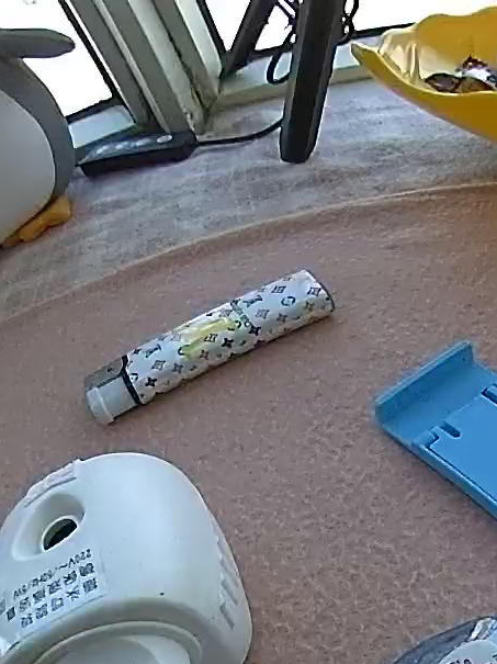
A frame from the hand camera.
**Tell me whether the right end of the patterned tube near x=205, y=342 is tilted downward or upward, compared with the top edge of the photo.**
Upward.

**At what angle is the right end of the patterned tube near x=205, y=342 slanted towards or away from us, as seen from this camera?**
Away from us by 1°.

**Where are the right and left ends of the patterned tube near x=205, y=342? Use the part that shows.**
x=327, y=286 and x=88, y=407

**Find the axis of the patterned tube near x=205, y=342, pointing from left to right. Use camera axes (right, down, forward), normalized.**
x=0.89, y=-0.45, z=0.08

